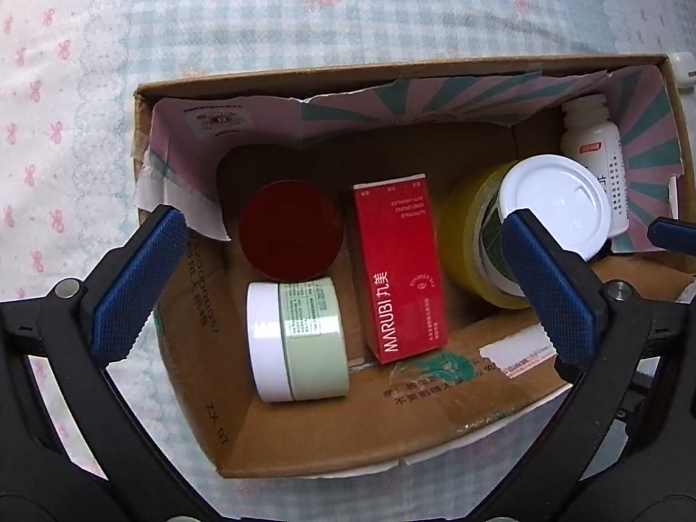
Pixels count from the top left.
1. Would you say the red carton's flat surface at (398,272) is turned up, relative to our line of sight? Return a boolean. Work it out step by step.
Normal (right, down, forward): [0.19, 0.16, -0.97]
Result: False
